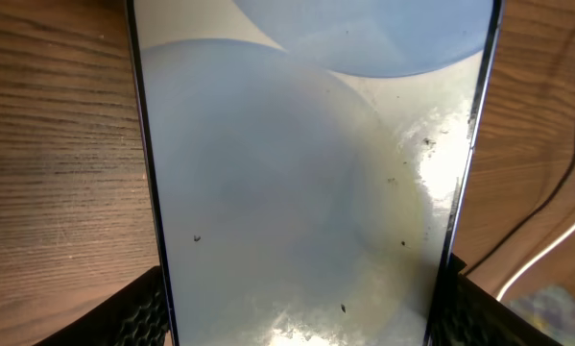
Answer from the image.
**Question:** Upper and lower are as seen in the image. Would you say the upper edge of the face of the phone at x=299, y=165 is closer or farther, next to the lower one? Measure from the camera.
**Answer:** Closer.

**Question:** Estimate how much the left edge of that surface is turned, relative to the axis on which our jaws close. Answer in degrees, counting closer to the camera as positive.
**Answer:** 6

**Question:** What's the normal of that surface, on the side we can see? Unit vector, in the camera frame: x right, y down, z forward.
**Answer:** x=0.09, y=0.30, z=-0.95

